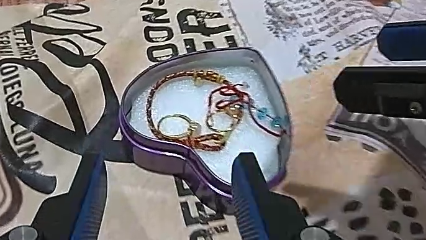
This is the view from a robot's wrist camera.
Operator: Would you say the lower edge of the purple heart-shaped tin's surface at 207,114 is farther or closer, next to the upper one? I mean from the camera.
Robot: Closer.
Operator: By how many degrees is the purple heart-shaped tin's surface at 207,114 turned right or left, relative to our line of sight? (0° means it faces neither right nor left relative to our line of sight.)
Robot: Right by 7 degrees.
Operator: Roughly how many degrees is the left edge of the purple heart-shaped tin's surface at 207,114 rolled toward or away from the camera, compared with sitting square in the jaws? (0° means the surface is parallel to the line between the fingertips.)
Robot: Toward by 1 degree.
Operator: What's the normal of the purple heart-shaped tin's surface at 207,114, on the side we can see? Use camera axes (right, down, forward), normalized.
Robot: x=0.11, y=-0.53, z=-0.84
